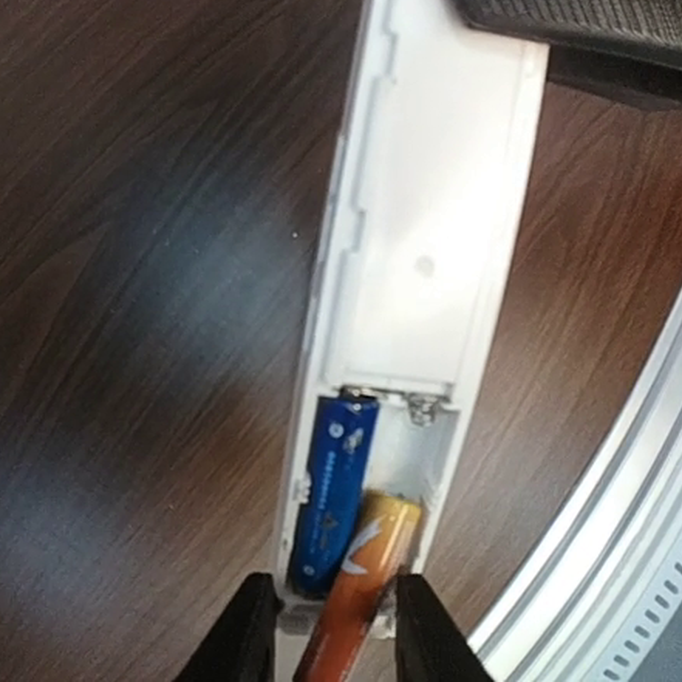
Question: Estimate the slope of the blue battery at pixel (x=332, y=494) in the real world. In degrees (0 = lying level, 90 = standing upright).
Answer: 19°

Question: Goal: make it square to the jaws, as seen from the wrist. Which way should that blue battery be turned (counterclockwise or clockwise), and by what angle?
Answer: Turn it 9° counterclockwise

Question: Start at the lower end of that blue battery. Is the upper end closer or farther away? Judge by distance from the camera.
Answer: Closer

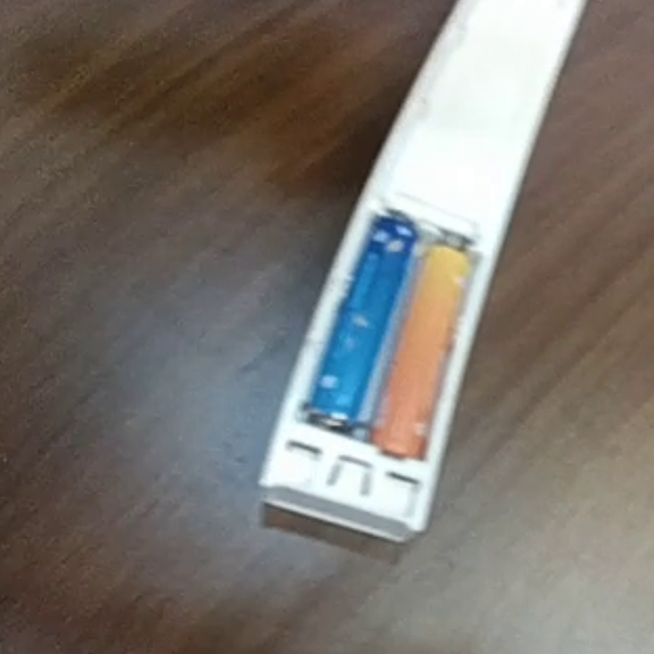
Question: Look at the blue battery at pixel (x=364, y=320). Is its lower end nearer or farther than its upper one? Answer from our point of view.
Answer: Nearer

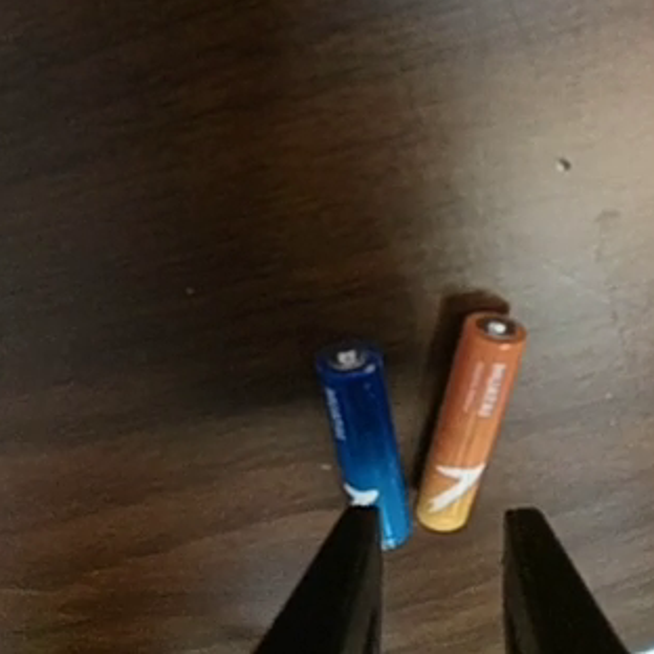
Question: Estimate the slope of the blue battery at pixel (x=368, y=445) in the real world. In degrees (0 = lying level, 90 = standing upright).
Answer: 1°

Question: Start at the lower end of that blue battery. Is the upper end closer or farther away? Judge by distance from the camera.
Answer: Closer

